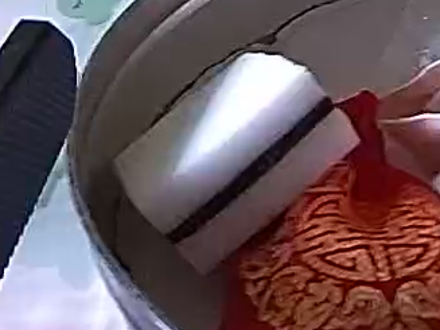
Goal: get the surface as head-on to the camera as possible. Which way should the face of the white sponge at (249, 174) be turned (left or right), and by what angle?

turn it 15 degrees left

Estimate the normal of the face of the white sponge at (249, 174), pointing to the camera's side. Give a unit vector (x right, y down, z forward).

(0.23, 0.12, -0.97)

